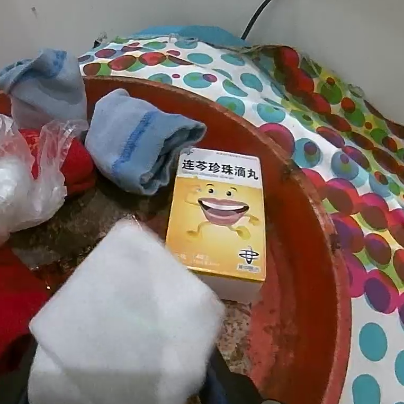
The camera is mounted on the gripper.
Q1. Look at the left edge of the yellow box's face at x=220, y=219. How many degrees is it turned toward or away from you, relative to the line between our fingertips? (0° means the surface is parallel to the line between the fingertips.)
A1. away from me by 5 degrees

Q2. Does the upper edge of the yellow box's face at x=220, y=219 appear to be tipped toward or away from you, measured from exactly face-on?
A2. away from me

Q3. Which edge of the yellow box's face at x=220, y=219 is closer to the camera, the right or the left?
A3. the left edge

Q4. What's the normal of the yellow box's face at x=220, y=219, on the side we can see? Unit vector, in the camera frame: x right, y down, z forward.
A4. (0.12, -0.63, -0.77)

